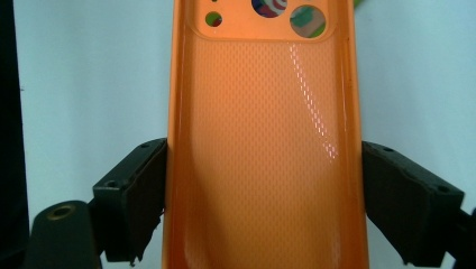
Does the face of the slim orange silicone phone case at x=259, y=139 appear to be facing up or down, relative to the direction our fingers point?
up

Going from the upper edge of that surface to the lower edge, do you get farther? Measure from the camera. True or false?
false

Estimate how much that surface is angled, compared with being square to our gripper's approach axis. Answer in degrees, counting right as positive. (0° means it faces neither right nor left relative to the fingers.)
0

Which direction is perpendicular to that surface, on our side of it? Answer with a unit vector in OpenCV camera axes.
(0.01, -0.17, -0.98)

